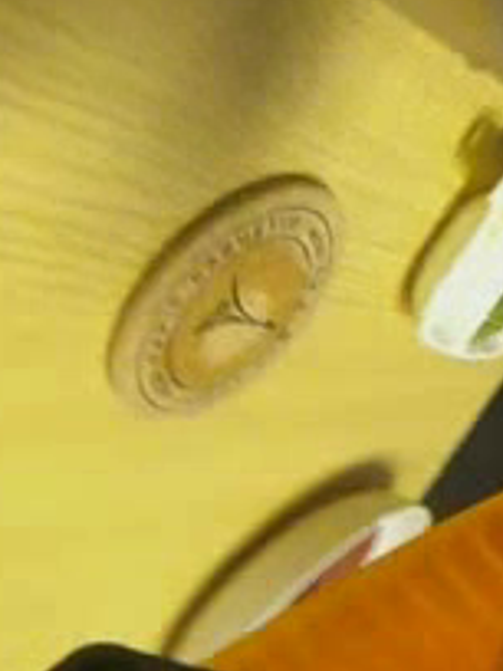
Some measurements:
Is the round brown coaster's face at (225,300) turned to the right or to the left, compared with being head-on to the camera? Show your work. Normal (right, down, forward): [0.72, 0.52, -0.45]
Result: Right.
